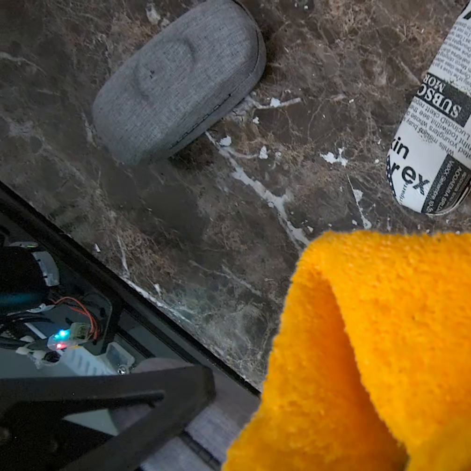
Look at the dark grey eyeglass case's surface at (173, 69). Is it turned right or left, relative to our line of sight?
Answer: left
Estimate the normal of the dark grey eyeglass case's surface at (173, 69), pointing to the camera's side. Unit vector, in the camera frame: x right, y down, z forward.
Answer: x=-0.66, y=0.06, z=-0.74
